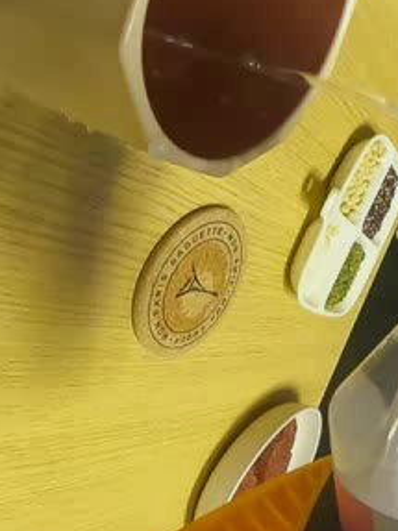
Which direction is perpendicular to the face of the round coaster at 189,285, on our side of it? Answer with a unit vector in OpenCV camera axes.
x=0.78, y=0.30, z=-0.55
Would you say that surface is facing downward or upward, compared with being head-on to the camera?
Downward.
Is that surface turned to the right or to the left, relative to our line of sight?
To the right.
